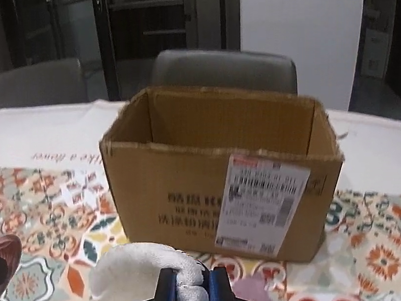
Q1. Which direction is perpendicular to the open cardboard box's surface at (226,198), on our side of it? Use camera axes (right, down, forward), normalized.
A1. x=-0.18, y=0.54, z=-0.82

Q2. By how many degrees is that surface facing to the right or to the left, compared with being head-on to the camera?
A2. 9° to the left

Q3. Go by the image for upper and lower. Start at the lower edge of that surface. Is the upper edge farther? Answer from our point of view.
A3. No

